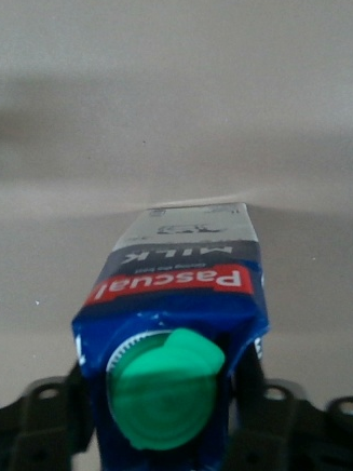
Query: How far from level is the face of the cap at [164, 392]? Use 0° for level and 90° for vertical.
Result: 9°
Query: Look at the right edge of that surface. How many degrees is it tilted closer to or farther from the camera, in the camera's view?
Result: 5° closer
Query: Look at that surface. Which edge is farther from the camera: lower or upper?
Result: lower
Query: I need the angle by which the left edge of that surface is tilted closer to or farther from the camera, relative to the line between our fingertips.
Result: 0°
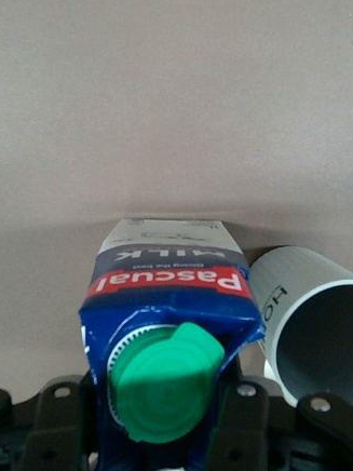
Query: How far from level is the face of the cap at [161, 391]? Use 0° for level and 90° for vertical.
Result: 8°
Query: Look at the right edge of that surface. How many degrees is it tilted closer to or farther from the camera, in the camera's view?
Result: 3° farther
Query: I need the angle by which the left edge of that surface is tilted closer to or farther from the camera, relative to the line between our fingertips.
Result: 8° closer
